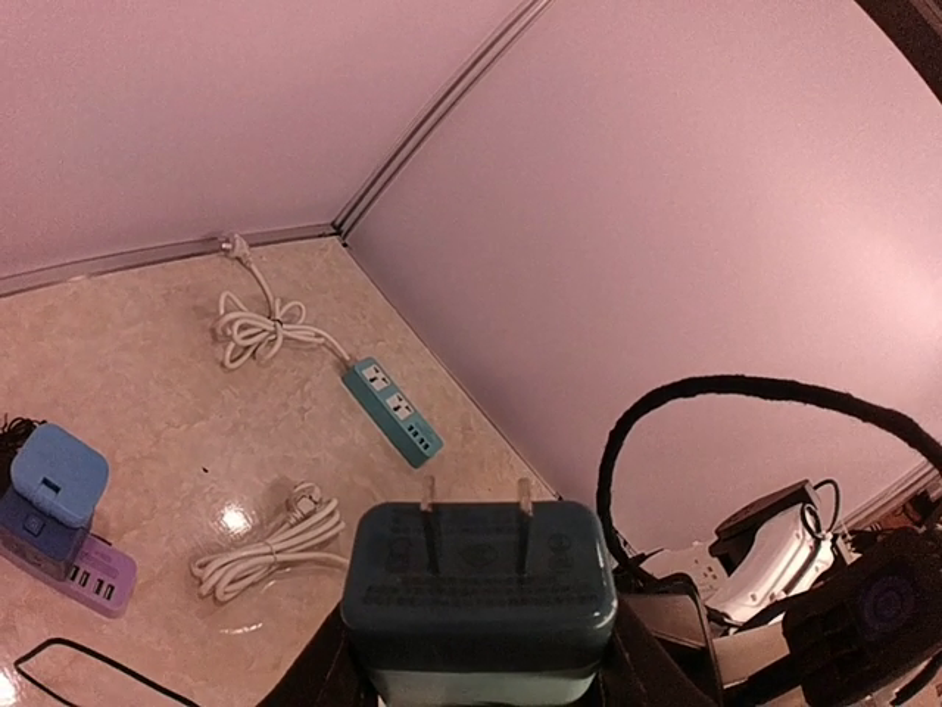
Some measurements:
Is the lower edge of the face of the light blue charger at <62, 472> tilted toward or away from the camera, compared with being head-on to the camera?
toward

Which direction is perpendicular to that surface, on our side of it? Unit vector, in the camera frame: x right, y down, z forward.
(0.64, -0.58, -0.51)

